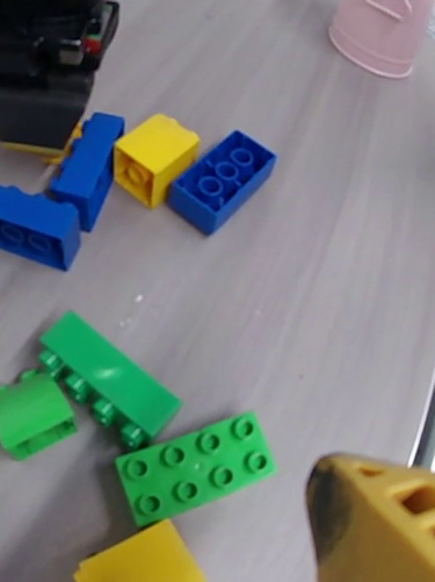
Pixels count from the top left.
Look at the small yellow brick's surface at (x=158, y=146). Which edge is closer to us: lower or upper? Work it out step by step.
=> Normal (right, down, forward): [0.21, -0.44, -0.87]
Result: the lower edge
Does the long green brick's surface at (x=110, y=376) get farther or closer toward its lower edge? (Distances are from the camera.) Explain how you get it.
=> Normal (right, down, forward): [0.17, -0.45, -0.88]
Result: closer
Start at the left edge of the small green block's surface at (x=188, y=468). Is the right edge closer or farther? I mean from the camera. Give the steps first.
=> Normal (right, down, forward): [0.18, -0.48, -0.86]
Result: farther
